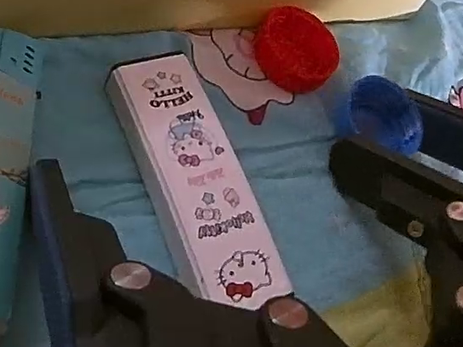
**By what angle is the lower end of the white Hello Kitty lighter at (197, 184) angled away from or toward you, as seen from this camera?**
toward me by 15°

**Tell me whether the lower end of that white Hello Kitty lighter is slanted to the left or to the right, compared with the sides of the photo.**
to the right

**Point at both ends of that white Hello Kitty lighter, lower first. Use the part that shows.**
(248, 315) and (137, 55)

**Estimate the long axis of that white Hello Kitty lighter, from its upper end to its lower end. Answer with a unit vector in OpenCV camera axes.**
x=0.43, y=0.87, z=-0.24

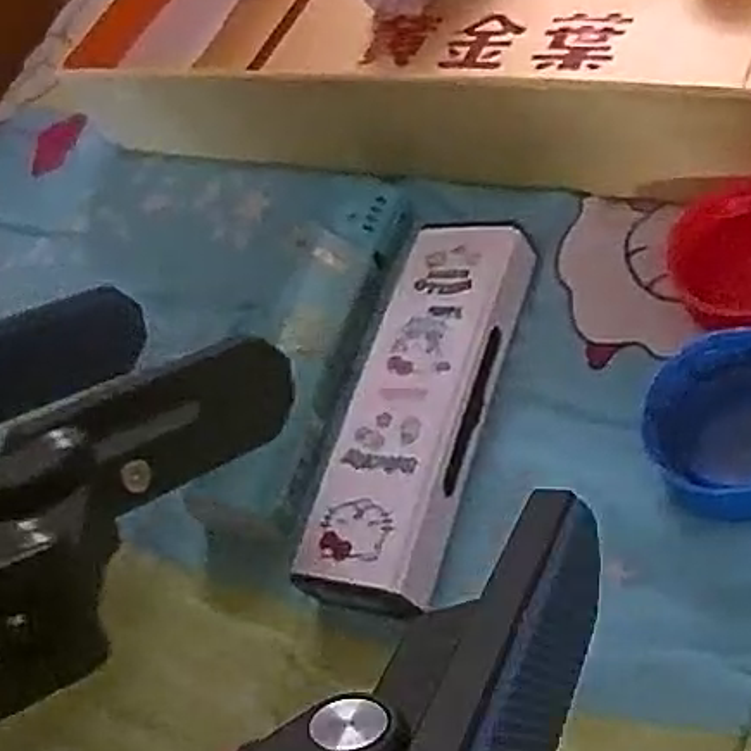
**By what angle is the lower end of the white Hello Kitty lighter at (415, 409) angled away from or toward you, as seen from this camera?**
toward me by 23°

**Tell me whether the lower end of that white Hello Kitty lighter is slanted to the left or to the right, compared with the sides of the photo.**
to the left

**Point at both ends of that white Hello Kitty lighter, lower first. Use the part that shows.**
(355, 607) and (483, 212)

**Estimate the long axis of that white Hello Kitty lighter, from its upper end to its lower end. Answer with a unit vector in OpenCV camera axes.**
x=-0.32, y=0.86, z=-0.39

